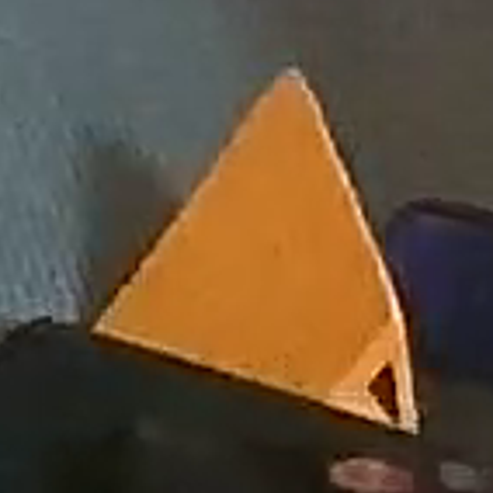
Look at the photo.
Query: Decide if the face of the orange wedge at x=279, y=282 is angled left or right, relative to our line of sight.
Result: Left
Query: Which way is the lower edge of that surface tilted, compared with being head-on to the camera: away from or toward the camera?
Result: Toward the camera
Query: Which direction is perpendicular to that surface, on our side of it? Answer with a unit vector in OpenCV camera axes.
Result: (-0.74, -0.21, -0.63)
